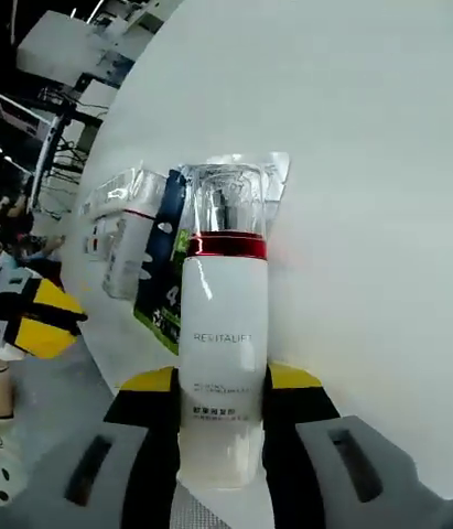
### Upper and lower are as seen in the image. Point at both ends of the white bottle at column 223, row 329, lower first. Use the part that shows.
column 215, row 488 and column 229, row 165

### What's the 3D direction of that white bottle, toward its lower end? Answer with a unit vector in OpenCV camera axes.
x=-0.04, y=0.98, z=-0.21

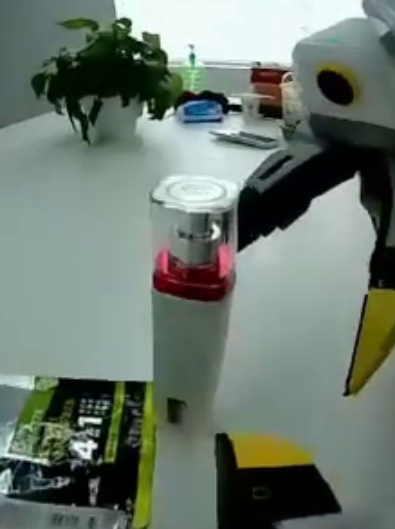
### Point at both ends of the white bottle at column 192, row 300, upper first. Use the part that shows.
column 194, row 176 and column 183, row 424

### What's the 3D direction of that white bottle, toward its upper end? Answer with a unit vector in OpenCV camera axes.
x=0.03, y=-0.88, z=-0.47

